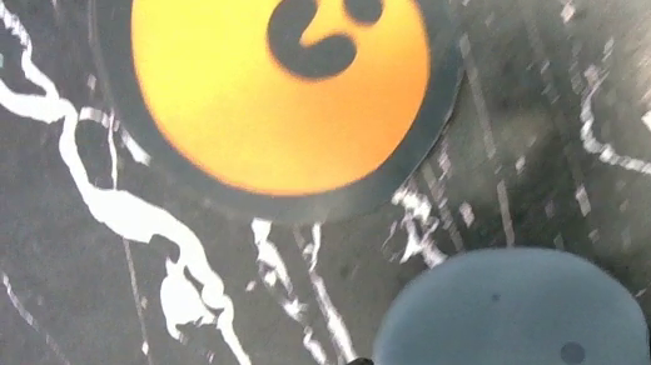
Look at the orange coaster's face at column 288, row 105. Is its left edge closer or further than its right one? further
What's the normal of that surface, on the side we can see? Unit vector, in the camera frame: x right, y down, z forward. x=-0.42, y=0.15, z=-0.90
